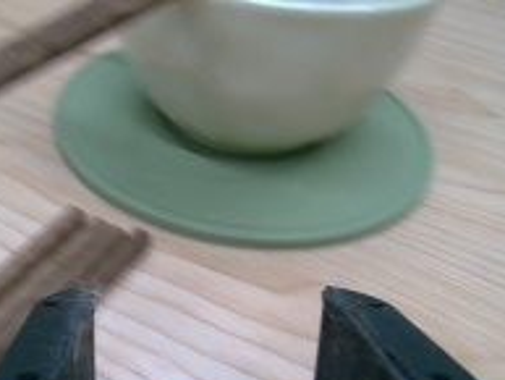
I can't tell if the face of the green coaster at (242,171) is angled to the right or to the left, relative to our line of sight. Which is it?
Right.
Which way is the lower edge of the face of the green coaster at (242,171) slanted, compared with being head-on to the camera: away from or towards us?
Towards.
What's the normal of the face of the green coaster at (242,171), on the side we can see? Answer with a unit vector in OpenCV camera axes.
(0.17, -0.79, -0.58)
